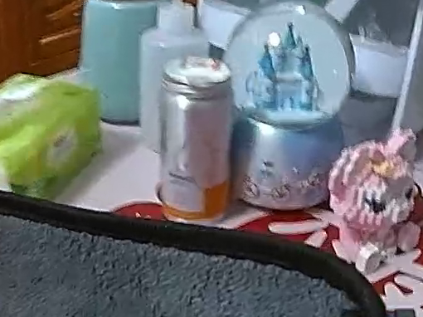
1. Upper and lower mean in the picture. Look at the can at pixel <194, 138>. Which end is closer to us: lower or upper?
upper
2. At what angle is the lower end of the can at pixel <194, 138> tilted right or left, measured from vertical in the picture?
left by 1°
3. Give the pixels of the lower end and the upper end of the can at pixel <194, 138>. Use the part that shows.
<194, 221> and <198, 56>
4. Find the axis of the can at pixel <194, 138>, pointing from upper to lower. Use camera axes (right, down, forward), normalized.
(-0.02, 0.92, 0.40)
